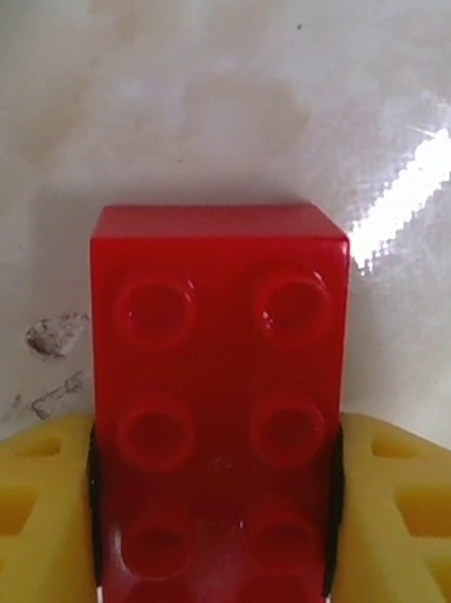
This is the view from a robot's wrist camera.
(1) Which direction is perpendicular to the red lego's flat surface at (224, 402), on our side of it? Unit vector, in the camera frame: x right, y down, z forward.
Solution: (0.06, 0.31, -0.95)
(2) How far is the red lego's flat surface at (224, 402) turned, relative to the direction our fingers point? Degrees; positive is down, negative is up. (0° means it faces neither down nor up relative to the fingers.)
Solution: -15
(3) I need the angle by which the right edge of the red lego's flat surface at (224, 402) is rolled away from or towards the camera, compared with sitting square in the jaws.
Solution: 2 deg away
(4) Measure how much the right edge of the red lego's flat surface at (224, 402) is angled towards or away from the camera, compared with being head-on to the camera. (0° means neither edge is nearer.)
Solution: 4 deg away
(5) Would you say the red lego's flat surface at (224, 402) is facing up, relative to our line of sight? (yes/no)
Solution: no
